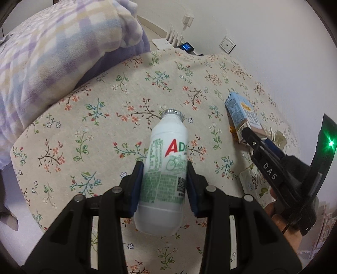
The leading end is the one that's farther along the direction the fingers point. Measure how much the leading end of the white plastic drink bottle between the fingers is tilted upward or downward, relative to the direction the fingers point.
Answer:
43° up
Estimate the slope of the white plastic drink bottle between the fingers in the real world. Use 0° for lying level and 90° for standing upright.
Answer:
6°
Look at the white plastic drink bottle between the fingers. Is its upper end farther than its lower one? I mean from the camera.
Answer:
yes
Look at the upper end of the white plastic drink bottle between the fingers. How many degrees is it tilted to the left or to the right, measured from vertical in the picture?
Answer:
7° right
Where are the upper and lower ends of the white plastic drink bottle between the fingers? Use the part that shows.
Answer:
(172, 108) and (157, 235)
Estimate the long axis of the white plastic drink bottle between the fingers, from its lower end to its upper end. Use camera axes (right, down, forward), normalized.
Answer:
[0.09, -0.86, 0.50]
